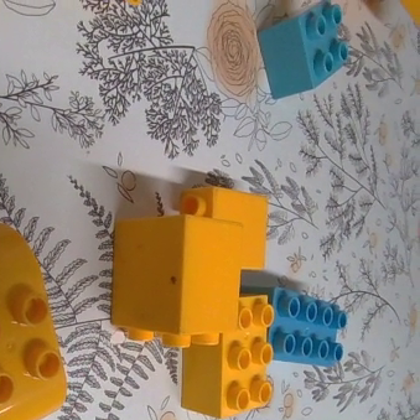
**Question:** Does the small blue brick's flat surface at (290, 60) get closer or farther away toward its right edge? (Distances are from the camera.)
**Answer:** closer

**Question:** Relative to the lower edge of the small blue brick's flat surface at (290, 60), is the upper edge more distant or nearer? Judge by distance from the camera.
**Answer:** nearer

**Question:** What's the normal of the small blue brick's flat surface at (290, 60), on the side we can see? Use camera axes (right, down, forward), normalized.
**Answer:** (-0.53, 0.44, -0.73)

